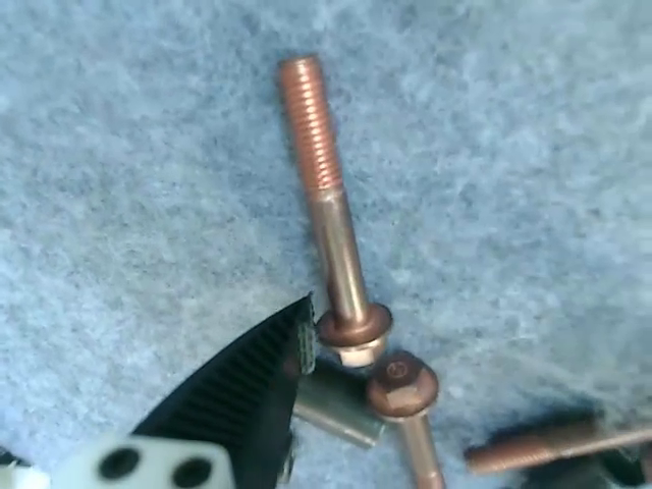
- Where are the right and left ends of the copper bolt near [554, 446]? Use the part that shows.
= [651, 427] and [466, 461]
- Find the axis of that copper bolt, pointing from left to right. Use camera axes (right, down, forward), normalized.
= (0.74, -0.41, -0.54)
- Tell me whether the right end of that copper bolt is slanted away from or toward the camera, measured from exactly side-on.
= toward the camera
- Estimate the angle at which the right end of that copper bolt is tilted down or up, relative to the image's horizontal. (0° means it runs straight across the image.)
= up by 10°
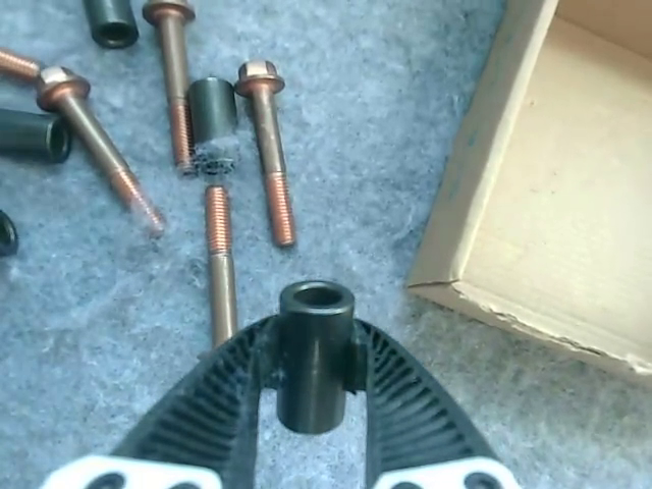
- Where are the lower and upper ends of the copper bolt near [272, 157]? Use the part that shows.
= [286, 246] and [256, 60]
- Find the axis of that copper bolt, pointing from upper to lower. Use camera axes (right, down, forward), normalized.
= (0.16, 0.99, -0.04)
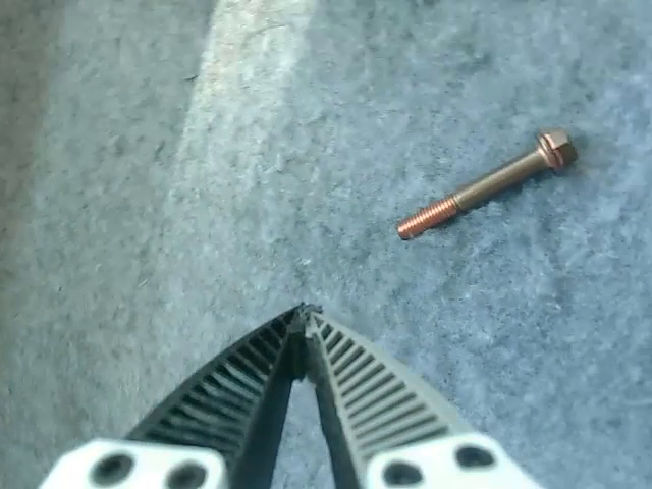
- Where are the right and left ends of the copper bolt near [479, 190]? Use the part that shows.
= [572, 141] and [398, 233]
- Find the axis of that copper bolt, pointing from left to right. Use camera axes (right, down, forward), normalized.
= (0.78, -0.44, -0.45)
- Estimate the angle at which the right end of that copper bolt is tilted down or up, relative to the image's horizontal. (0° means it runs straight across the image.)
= up by 28°
